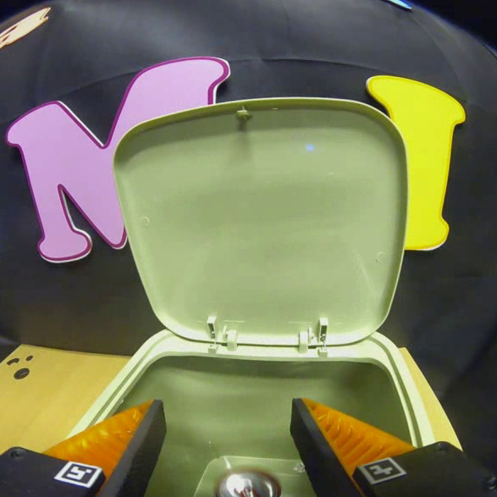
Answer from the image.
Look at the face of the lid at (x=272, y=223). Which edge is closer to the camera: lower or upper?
upper
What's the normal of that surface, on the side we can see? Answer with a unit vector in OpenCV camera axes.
[-0.13, 0.32, -0.94]
